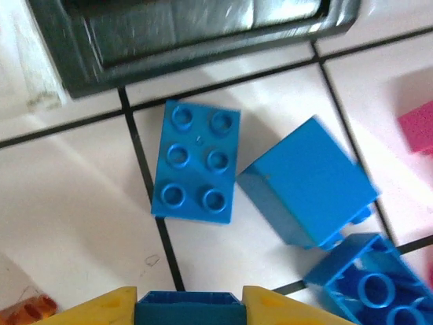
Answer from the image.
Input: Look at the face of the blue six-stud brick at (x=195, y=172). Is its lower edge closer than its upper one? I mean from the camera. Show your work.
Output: Normal (right, down, forward): [0.16, -0.25, -0.95]
Result: Yep.
